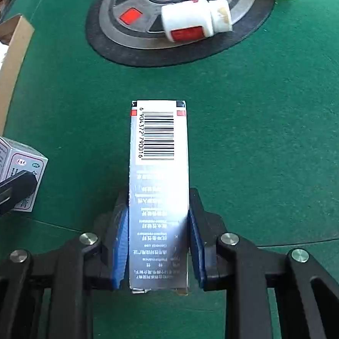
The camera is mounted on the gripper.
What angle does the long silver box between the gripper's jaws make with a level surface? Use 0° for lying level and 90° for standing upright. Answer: 4°.
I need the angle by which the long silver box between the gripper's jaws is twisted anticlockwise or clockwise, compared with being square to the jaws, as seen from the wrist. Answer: 2° clockwise.
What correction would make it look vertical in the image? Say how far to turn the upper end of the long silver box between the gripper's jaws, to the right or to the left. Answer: Turn it 2° left.
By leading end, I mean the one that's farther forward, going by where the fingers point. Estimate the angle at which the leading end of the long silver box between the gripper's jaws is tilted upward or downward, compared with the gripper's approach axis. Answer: 60° up.
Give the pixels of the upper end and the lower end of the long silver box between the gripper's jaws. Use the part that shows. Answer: [162, 100] and [157, 293]
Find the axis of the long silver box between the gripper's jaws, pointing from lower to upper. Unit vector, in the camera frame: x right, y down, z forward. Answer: [0.02, -0.99, 0.11]
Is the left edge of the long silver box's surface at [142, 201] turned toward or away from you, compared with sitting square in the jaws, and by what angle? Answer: 1° toward.
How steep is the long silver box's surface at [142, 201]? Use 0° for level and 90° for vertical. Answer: 21°.
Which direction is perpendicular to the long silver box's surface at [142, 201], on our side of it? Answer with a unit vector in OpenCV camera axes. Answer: [0.06, -0.11, -0.99]
